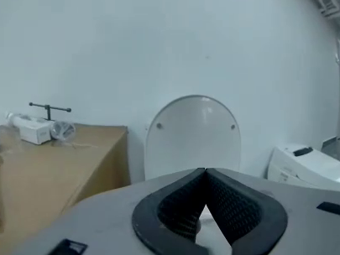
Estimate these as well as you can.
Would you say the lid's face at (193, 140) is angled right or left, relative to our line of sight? Right
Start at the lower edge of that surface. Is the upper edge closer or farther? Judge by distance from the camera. Closer
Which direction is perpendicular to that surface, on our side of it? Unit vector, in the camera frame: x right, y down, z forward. (0.12, 0.14, -0.98)
